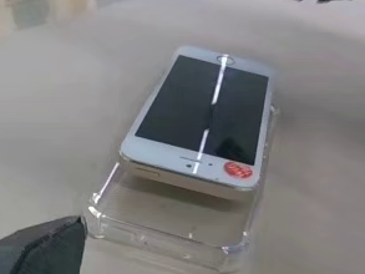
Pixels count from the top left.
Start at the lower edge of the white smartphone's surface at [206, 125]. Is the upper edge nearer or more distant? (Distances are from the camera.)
more distant
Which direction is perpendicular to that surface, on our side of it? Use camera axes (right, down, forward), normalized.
(0.14, -0.83, -0.53)
